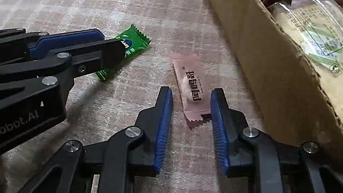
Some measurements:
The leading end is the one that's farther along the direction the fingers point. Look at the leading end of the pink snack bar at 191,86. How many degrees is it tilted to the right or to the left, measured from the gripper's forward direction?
Left by 13°

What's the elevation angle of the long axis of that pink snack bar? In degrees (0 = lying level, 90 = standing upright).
1°

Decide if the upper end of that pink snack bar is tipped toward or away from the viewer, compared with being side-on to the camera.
Away

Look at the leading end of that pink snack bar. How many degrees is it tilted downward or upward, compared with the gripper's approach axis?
Up by 36°

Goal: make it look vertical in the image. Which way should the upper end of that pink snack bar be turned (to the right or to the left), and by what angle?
Turn it right by 12°

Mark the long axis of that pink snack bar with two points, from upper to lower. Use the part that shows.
183,49 and 199,122

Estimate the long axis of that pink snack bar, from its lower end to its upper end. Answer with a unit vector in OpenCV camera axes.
x=-0.14, y=-0.90, z=0.40

